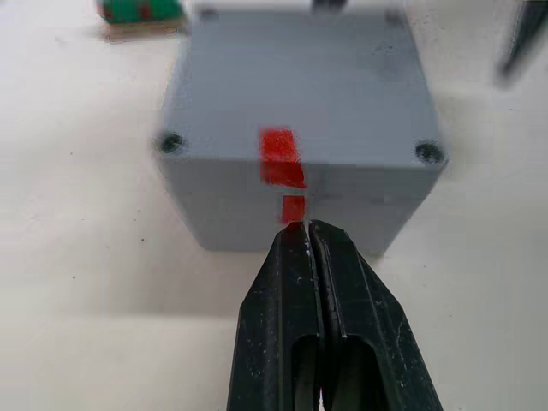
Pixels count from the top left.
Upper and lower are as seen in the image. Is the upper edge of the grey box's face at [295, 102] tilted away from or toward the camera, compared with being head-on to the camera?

Away

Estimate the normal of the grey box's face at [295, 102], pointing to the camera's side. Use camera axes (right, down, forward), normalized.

(0.00, -0.52, -0.86)

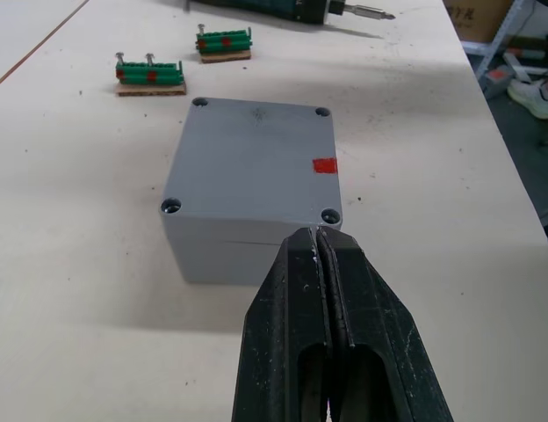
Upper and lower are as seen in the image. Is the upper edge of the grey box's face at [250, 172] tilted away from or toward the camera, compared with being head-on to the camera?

Away

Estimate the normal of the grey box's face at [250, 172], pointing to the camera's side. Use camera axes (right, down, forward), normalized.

(0.07, -0.63, -0.77)

